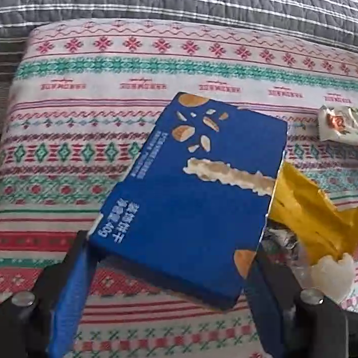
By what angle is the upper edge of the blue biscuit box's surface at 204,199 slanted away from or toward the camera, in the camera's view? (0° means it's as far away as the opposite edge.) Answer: Away from the camera by 31°.
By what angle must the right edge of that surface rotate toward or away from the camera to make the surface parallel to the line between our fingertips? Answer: Turn it away from the camera by 3°.
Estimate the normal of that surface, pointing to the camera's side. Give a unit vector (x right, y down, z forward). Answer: (-0.01, -0.57, -0.82)
